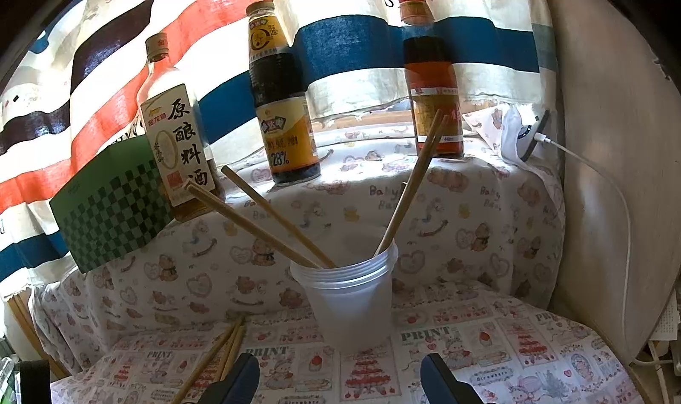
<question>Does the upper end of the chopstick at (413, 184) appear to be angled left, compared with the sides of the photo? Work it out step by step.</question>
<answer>Ends: upper (445, 111); lower (378, 258)
Result: No</answer>
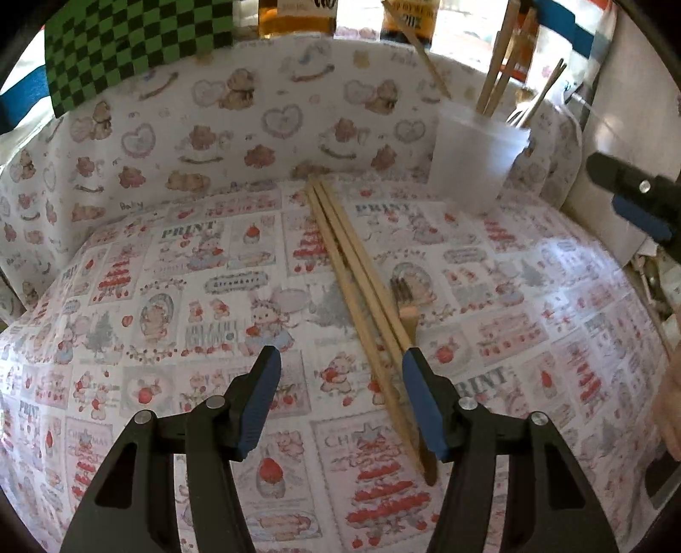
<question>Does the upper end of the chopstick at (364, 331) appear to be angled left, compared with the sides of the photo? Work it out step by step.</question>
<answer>Ends: upper (307, 186); lower (418, 475)
Result: Yes</answer>
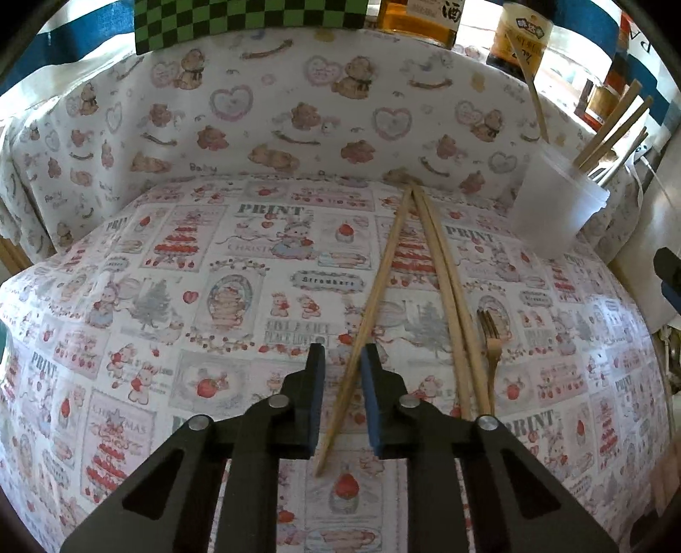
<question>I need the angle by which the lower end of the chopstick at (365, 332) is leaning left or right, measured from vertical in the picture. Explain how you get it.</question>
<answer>Ends: lower (314, 475); upper (407, 185)
Result: 18° left</answer>
